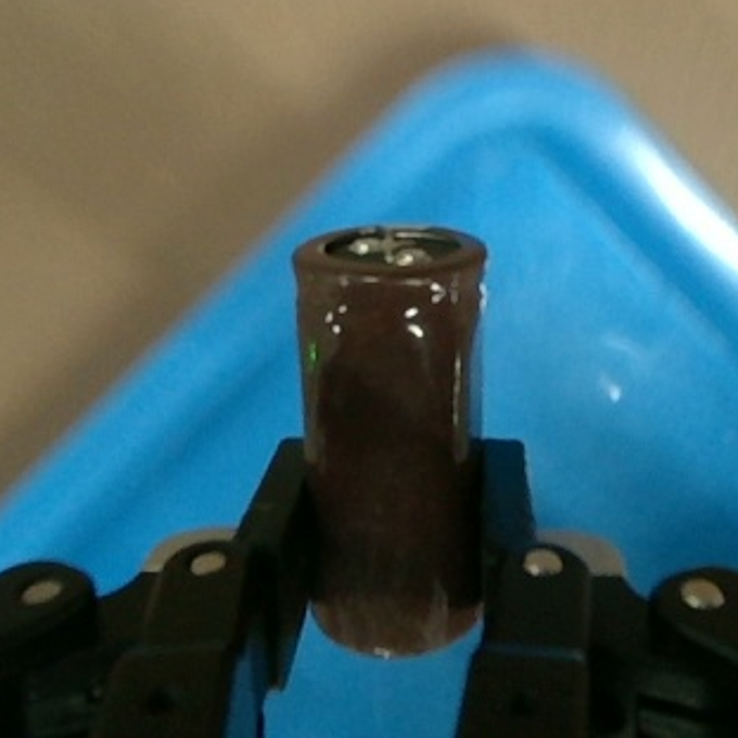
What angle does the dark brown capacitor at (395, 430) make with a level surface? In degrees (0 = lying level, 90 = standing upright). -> 1 degree
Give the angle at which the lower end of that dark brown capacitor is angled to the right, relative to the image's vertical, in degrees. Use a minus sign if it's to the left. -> 0
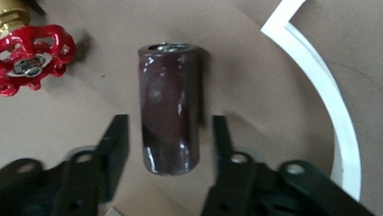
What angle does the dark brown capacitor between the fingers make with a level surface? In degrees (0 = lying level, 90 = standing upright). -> 2 degrees
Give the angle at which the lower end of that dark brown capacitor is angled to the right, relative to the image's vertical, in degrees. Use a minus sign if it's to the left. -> 3
